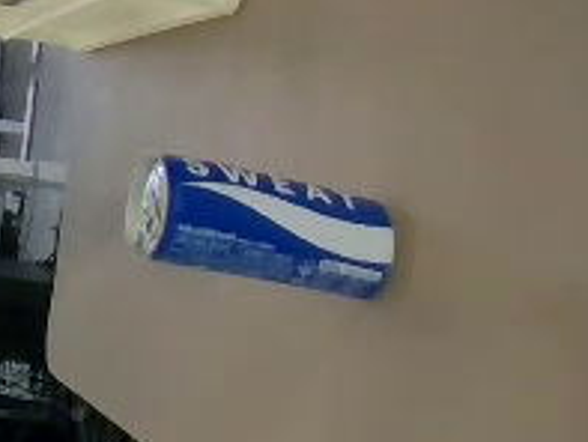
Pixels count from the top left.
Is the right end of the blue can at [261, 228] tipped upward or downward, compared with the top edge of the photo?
Downward.
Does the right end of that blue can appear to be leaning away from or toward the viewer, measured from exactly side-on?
Away from the viewer.
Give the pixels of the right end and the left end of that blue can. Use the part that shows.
[394, 259] and [127, 201]
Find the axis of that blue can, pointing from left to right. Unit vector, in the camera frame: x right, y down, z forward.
(0.90, 0.18, 0.41)
